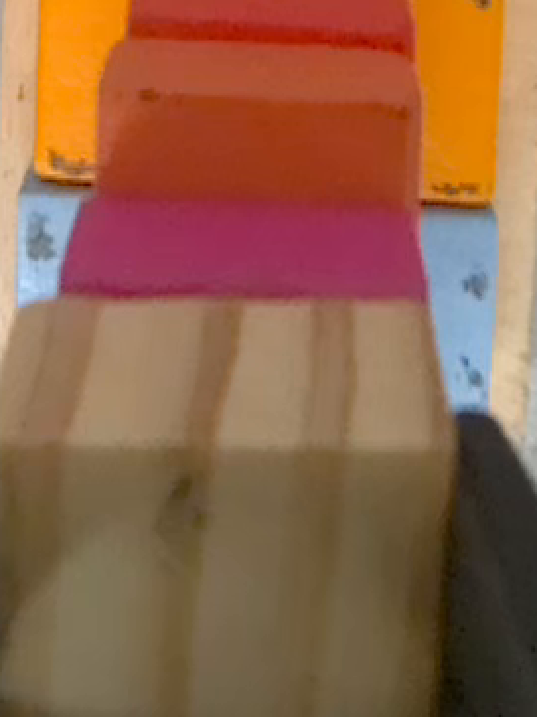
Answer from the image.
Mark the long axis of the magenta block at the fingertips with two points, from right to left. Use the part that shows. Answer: column 424, row 256 and column 61, row 244
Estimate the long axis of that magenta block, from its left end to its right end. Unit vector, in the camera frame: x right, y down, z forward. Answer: [1.00, 0.02, 0.03]
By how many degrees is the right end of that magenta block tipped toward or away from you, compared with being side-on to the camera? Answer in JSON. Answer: {"direction": "none", "degrees": 0}
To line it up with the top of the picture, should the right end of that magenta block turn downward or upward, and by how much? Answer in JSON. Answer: {"turn": "up", "degrees": 2}
